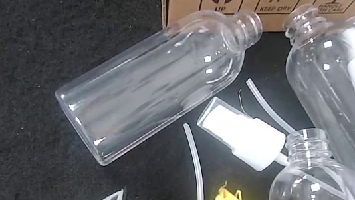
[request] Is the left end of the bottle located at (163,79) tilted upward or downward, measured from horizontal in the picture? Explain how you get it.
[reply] Ends: left (75,129); right (261,23)
Result: Down
